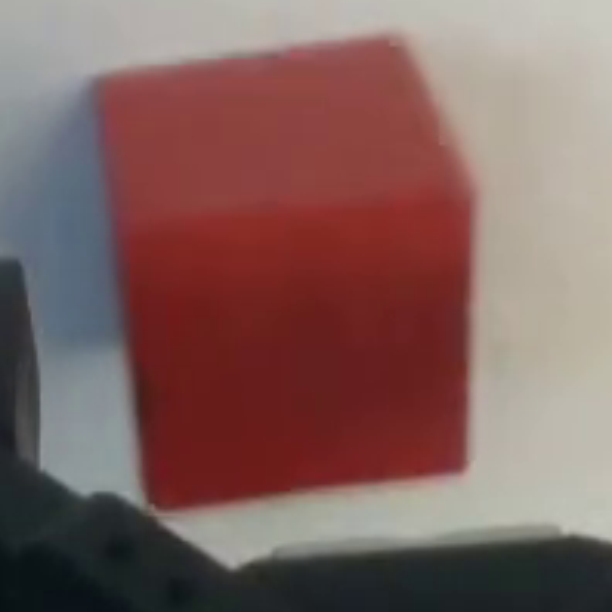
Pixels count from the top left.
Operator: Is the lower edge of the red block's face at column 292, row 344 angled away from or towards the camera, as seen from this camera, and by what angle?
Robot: away from the camera by 32 degrees
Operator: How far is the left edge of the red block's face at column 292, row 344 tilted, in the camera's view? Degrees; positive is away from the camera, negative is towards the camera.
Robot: -8
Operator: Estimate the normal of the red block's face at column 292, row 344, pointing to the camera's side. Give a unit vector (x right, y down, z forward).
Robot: [0.12, 0.50, -0.86]
